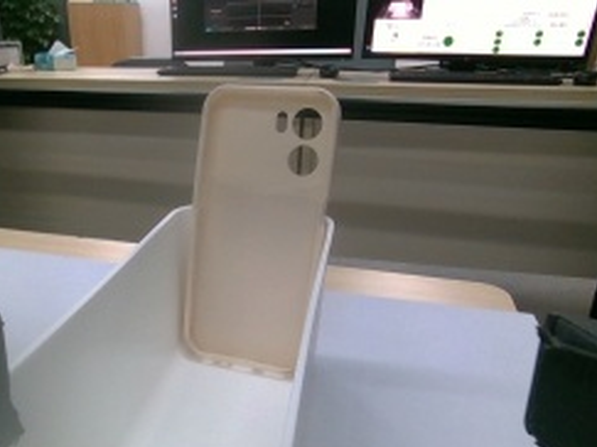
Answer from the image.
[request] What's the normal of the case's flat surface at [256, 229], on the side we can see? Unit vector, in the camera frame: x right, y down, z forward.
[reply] x=-0.14, y=0.01, z=-0.99
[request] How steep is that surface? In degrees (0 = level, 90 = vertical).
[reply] 73°.
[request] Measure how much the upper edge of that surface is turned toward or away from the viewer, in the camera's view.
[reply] Toward by 2°.
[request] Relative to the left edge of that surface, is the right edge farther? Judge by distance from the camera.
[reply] No.
